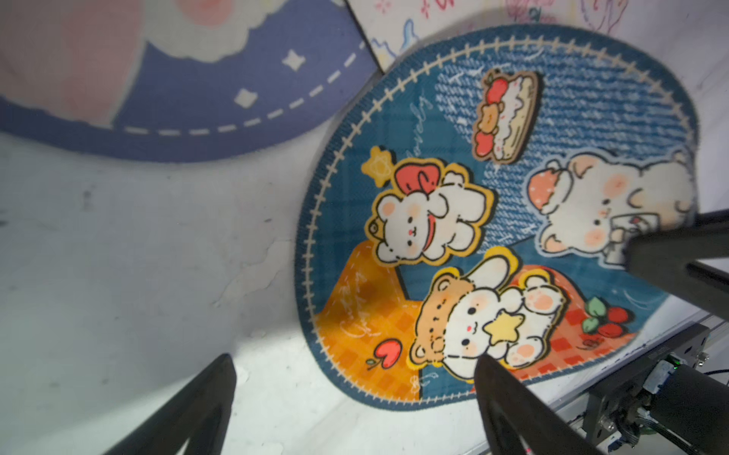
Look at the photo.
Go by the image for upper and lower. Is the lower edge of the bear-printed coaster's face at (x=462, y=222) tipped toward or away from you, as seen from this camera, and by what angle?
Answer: away from me by 21 degrees
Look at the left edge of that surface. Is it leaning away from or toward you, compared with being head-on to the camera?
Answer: toward me
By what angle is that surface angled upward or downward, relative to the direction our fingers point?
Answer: upward by 8 degrees
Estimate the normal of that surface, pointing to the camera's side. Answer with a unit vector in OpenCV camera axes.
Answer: x=0.17, y=0.33, z=-0.93
